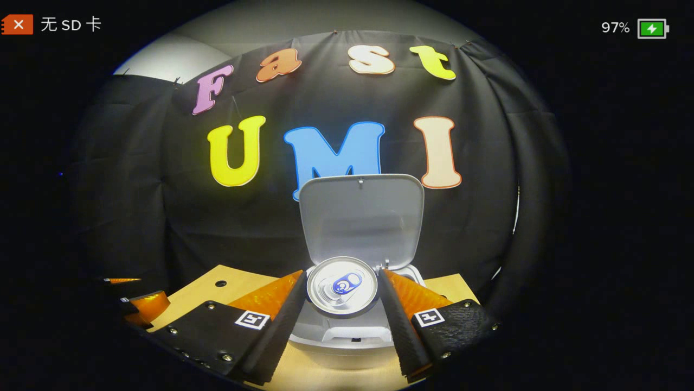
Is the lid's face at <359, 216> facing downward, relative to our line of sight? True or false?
True
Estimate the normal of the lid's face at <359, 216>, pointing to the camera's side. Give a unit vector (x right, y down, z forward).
x=-0.03, y=0.26, z=-0.96
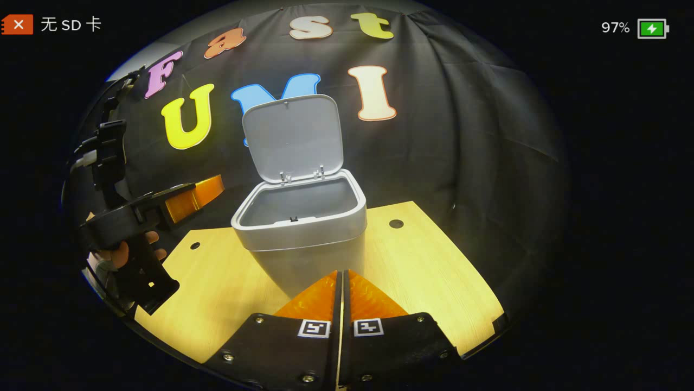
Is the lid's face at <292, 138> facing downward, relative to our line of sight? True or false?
True
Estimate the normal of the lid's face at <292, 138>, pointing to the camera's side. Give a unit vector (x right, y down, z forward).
x=0.24, y=0.50, z=-0.83
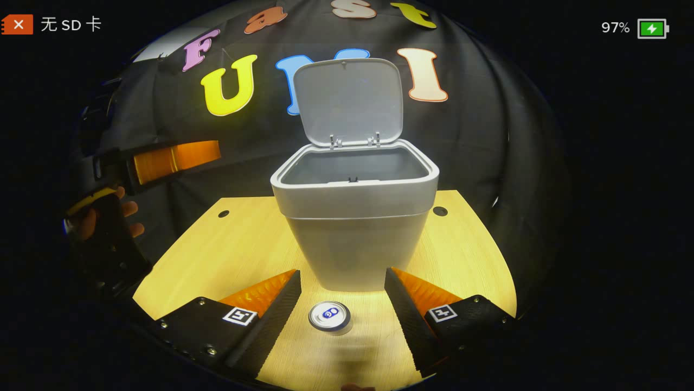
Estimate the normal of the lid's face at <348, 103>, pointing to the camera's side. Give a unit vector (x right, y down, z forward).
x=0.01, y=0.60, z=-0.80
